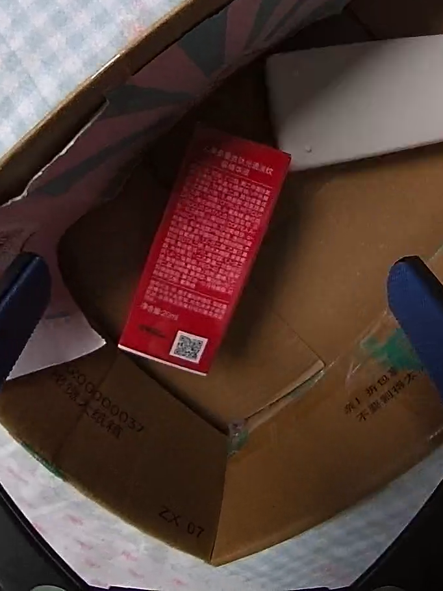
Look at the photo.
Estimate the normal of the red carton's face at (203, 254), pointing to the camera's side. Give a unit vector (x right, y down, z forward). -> [0.00, 0.27, -0.96]
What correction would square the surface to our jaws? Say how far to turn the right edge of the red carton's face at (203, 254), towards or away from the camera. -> Turn it 1° away from the camera.
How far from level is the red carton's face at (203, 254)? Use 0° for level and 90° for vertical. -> 4°.
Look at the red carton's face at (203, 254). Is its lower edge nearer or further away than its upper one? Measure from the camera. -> Further away.
